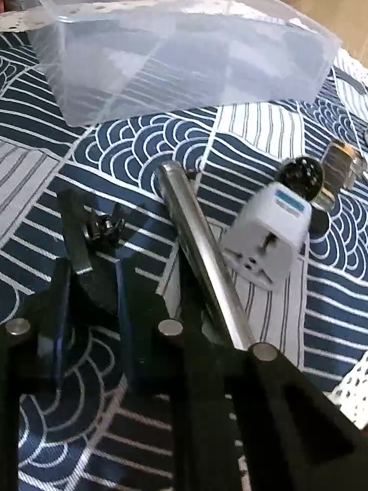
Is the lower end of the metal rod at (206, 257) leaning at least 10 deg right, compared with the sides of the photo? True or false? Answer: True
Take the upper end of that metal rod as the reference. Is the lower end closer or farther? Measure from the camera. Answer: Closer
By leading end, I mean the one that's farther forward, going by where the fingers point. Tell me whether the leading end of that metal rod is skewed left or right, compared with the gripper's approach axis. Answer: Left
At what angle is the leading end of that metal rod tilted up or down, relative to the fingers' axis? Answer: 34 deg up
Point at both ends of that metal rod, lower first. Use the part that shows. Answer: (241, 351) and (164, 164)
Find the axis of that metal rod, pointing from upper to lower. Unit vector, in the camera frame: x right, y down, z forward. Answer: x=0.34, y=0.84, z=-0.42
